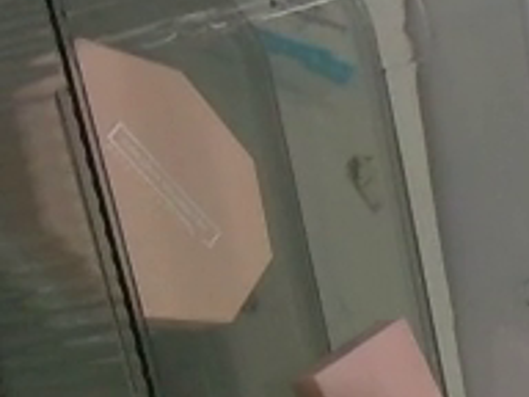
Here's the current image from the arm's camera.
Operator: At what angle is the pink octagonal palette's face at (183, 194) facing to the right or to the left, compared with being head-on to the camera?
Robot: 42 degrees to the right
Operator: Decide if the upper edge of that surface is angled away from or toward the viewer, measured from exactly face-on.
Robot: away from the viewer
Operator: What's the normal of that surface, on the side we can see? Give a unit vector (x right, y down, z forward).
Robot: [0.69, -0.23, -0.69]
